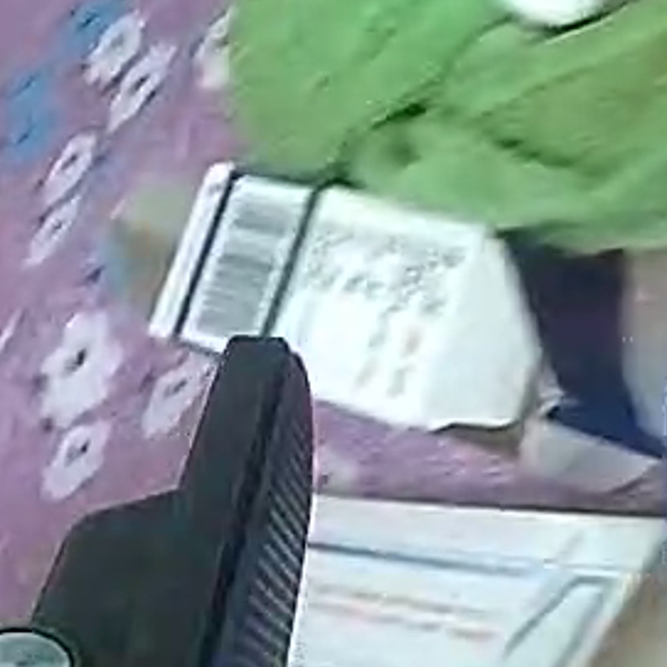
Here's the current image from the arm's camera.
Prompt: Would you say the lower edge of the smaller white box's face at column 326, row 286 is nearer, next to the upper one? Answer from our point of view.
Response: Yes

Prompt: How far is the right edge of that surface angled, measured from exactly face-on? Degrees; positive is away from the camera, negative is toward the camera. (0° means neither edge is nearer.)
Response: -49

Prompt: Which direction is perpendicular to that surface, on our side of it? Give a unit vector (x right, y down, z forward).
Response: (-0.72, -0.25, -0.64)

